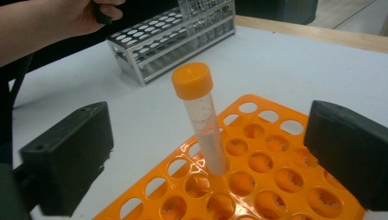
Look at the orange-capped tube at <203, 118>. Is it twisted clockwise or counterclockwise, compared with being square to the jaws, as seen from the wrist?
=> CCW
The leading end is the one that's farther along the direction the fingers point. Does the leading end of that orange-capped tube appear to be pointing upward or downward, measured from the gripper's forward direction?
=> down
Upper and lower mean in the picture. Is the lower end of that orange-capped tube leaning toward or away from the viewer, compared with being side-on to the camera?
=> away
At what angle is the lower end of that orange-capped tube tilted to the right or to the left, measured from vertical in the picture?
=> 17° right
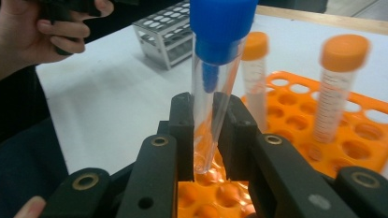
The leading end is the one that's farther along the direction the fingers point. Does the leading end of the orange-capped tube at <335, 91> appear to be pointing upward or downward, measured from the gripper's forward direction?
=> down
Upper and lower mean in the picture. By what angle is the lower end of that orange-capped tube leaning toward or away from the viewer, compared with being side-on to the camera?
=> 47° away
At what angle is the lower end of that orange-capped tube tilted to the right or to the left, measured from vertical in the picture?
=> 14° left
